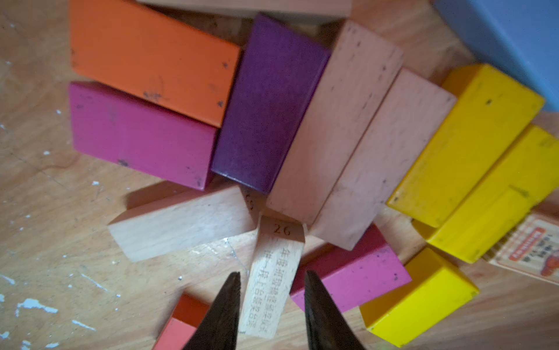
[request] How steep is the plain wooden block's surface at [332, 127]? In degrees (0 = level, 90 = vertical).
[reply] 2 deg
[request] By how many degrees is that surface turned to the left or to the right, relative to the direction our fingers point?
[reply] 4 deg left
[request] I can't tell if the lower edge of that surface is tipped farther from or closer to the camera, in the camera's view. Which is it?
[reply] Farther
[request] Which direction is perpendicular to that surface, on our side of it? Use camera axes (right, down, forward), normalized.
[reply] [-0.05, 0.37, -0.93]
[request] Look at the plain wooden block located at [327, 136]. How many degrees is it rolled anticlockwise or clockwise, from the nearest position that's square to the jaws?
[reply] 24 deg clockwise
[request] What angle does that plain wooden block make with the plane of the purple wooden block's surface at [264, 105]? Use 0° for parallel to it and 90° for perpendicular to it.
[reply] 1 deg
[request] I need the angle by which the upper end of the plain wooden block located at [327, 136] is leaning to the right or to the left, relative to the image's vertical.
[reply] 27 deg right
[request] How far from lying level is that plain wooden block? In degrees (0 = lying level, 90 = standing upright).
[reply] 0 deg
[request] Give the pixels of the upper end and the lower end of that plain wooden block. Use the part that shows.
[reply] [380, 33] and [285, 217]
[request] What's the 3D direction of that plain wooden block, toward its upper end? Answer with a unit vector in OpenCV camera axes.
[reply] [0.42, -0.84, -0.36]
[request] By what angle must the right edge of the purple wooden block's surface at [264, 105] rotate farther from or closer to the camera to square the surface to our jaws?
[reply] Turn it 2 deg farther from the camera
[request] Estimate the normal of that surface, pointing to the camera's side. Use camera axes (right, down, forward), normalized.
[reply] [-0.02, 0.37, -0.93]
